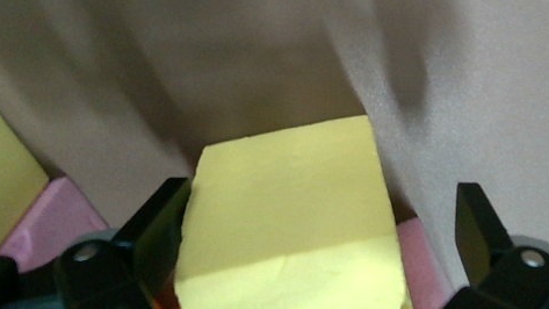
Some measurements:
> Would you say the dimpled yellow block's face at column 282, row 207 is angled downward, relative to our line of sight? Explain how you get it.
Normal (right, down, forward): (-0.24, -0.76, -0.60)
Result: No.
